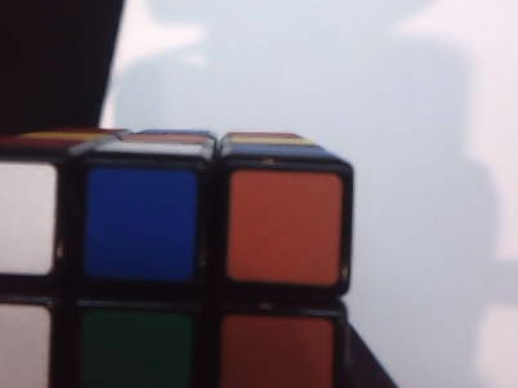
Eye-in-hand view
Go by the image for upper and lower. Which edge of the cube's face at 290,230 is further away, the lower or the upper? lower
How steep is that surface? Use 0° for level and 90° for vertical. 3 deg
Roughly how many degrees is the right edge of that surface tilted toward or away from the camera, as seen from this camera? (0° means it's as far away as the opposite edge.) away by 6 deg
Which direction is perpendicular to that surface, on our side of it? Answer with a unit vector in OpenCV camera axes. x=0.06, y=0.14, z=-0.99
